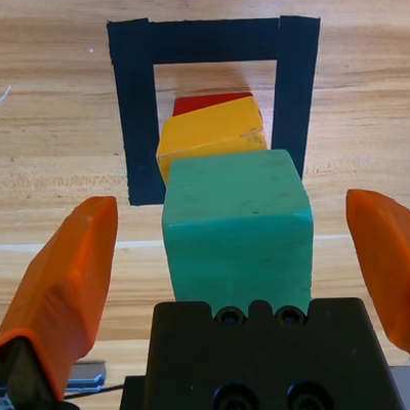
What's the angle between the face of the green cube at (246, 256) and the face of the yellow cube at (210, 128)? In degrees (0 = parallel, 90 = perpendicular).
90°
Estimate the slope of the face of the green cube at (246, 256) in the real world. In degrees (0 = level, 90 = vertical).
2°
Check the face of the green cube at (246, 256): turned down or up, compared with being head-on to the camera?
Down
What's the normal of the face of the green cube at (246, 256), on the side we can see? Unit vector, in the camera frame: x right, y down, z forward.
(0.00, 0.55, -0.84)
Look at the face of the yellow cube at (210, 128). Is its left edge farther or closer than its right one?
Farther
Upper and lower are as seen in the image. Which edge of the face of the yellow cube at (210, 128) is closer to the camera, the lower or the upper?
The lower edge
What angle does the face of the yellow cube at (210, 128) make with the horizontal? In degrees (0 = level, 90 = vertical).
89°
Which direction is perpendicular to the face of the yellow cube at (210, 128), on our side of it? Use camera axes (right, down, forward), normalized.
(-0.27, -0.81, -0.53)
